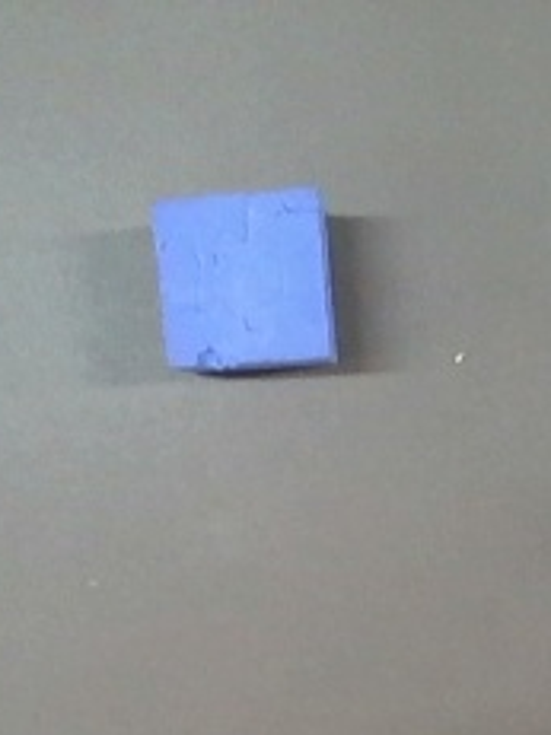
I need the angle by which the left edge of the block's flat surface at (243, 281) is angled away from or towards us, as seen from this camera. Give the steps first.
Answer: Normal (right, down, forward): (-0.04, -0.01, -1.00)
Result: Away by 4°.
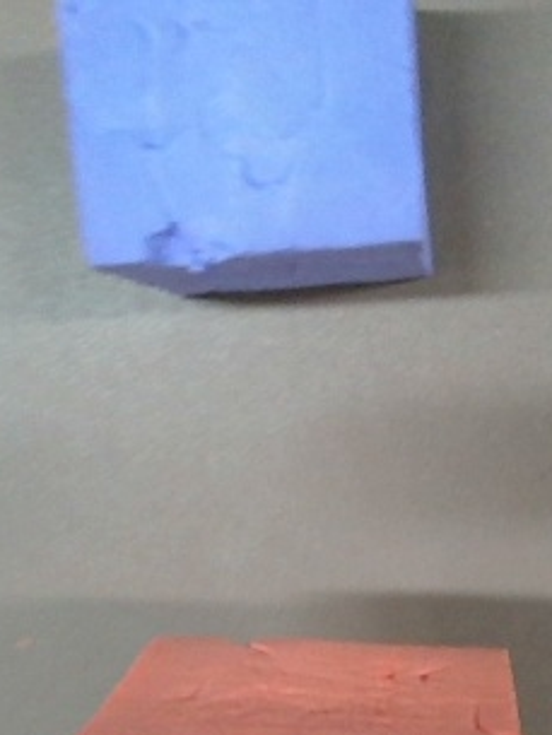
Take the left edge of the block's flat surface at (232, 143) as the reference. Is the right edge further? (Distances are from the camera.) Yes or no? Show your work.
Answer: Normal (right, down, forward): (-0.14, 0.01, -0.99)
Result: No.
